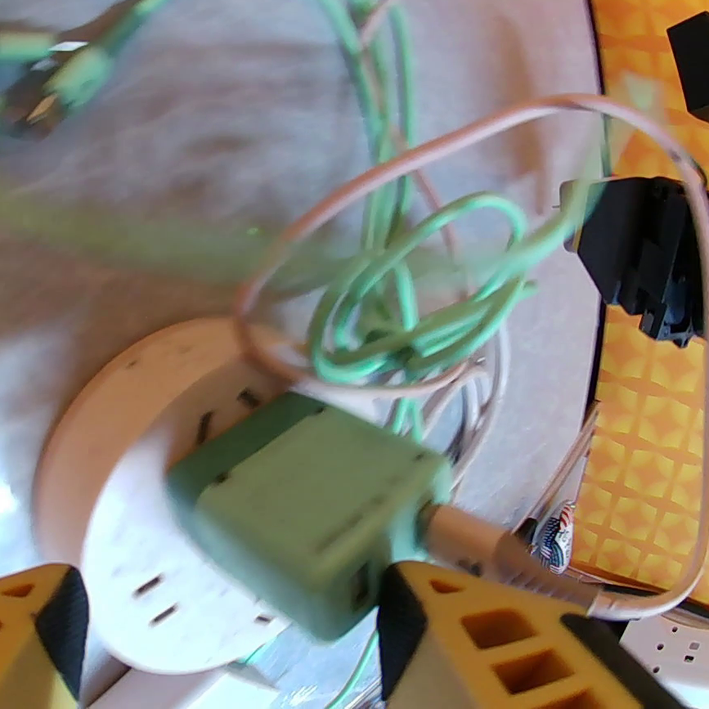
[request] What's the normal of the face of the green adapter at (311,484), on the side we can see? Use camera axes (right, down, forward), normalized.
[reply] [-0.09, -0.83, -0.55]
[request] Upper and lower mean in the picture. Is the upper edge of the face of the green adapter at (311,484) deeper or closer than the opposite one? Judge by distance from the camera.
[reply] deeper
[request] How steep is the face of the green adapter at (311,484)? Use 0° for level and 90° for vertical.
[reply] 87°
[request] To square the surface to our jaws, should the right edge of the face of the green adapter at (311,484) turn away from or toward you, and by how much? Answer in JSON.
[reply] {"turn": "away", "degrees": 14}
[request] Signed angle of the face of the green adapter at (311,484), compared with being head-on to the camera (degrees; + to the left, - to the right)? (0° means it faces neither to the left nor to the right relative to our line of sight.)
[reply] 9
